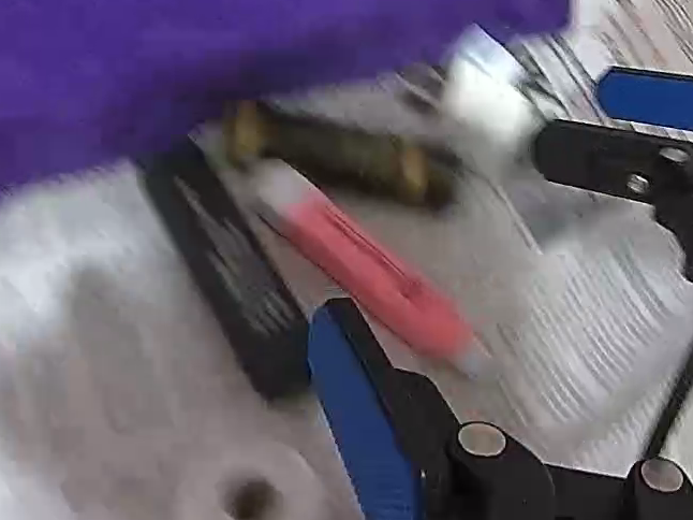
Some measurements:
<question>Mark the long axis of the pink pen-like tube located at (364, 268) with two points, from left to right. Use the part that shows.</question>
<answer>(251, 171) and (475, 366)</answer>
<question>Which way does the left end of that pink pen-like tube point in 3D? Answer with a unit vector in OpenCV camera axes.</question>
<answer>(-0.76, -0.65, 0.00)</answer>
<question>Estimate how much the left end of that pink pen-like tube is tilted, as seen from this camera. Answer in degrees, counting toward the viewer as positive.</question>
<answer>2</answer>
